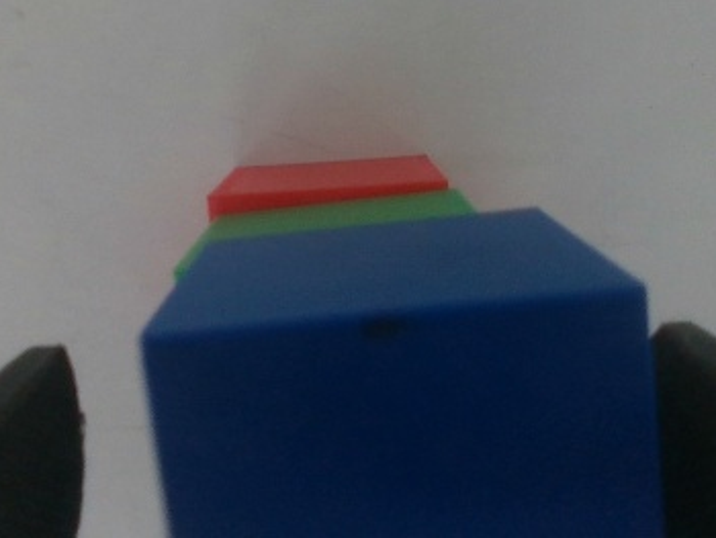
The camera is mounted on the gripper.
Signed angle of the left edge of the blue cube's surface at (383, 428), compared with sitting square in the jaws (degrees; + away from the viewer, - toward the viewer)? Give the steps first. Normal (right, down, forward): [0.02, 0.14, -0.99]
Line between the fingertips: [1.00, -0.04, 0.00]
Result: -1
